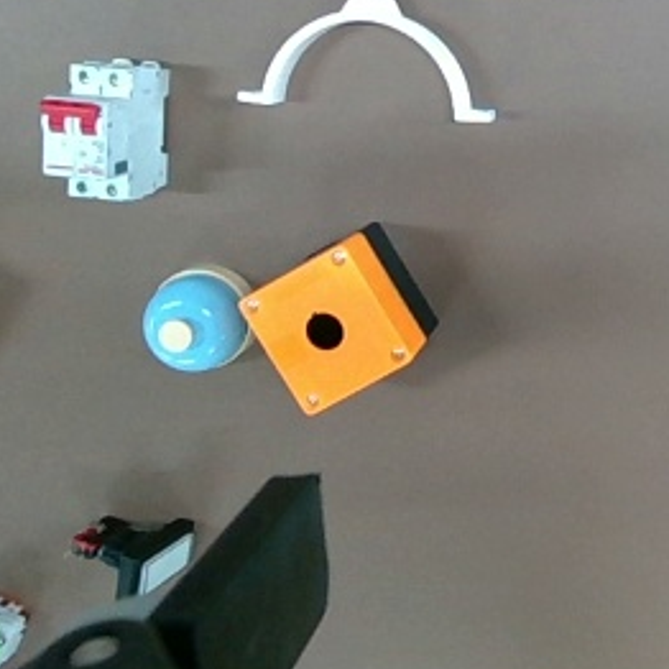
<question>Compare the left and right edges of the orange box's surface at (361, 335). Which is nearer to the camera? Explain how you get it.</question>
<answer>Normal (right, down, forward): [-0.34, 0.28, -0.90]
Result: the right edge</answer>
